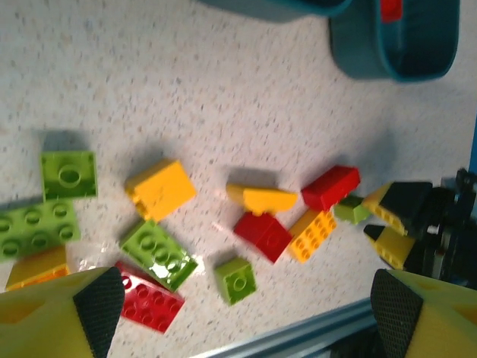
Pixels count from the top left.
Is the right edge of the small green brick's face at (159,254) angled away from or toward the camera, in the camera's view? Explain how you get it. Normal (right, down, forward): x=0.52, y=0.12, z=-0.85
Result: Away.
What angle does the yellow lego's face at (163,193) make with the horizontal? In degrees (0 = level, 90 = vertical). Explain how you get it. Normal (right, down, forward): x=0.51, y=0.12, z=-0.85
Up: x=0.52, y=0.13, z=-0.85
Result: 1°.
